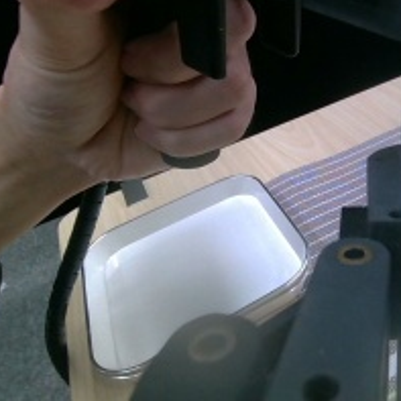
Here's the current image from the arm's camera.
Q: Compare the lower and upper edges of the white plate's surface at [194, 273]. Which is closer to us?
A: the lower edge
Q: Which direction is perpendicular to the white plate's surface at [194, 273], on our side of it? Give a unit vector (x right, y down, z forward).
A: [-0.32, -0.75, -0.57]
